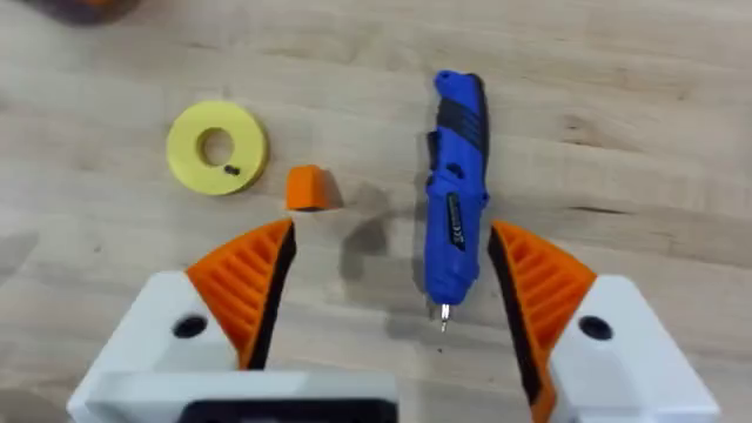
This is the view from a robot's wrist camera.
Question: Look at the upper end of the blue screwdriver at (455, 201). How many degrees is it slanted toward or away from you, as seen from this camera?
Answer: 6 degrees away

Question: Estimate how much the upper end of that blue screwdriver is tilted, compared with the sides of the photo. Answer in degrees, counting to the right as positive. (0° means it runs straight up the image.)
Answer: 5

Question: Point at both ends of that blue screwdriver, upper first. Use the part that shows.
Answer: (466, 71) and (444, 330)

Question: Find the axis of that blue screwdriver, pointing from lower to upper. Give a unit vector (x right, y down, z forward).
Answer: x=0.10, y=-0.99, z=0.06

